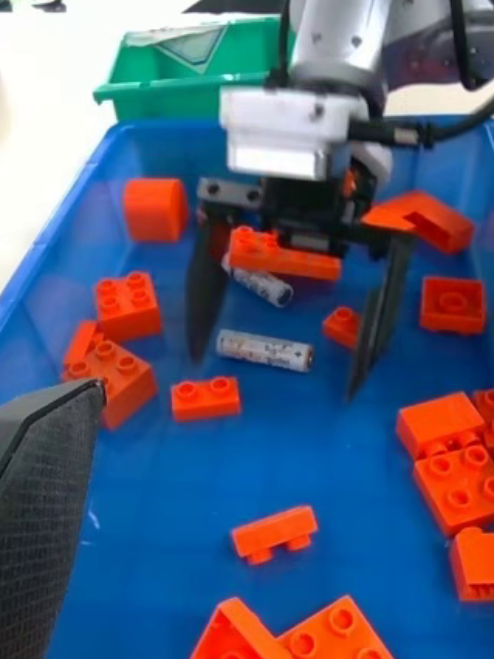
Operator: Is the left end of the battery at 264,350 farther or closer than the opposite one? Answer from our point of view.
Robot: Farther
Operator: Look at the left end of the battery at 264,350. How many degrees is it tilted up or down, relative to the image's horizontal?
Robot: Up by 11 deg
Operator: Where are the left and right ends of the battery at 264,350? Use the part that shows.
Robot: 216,341 and 312,360
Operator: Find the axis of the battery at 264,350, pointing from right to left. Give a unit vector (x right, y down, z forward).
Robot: (-0.94, -0.18, 0.28)
